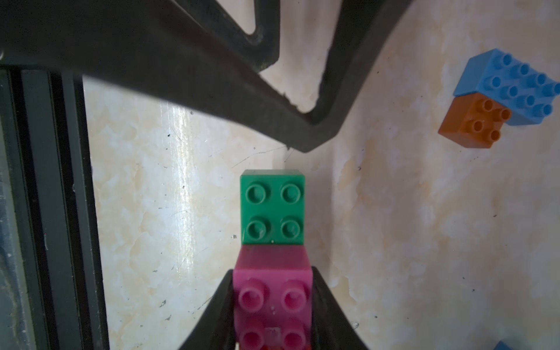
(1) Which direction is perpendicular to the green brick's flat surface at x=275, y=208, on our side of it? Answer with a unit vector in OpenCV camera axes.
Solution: (0.08, 0.04, -1.00)
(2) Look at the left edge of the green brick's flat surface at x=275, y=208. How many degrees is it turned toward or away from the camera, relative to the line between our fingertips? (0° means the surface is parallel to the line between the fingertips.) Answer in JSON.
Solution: {"direction": "toward", "degrees": 3}
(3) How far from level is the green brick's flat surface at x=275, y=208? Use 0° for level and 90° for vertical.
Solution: 6 degrees
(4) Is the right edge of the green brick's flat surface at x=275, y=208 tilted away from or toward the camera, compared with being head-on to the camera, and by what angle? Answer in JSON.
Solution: {"direction": "away", "degrees": 3}
